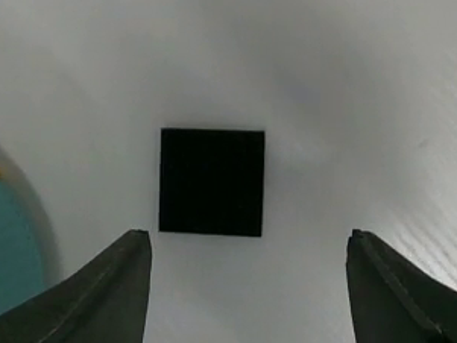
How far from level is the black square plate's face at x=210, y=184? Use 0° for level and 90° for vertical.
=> 1°
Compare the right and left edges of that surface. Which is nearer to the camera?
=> right
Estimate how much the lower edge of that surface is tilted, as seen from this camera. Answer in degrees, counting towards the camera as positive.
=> -4
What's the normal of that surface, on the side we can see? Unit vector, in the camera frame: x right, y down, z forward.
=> [-0.17, 0.04, -0.99]
